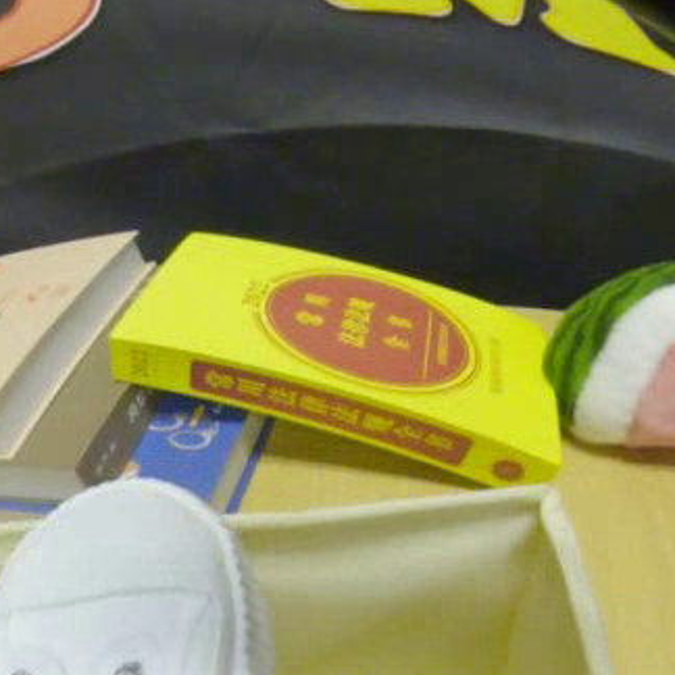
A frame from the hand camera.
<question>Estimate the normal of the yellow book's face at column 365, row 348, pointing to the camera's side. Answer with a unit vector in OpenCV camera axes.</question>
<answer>[0.18, -0.77, -0.61]</answer>
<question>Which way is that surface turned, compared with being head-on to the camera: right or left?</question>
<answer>Right</answer>
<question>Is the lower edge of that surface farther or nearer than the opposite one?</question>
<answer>Nearer</answer>
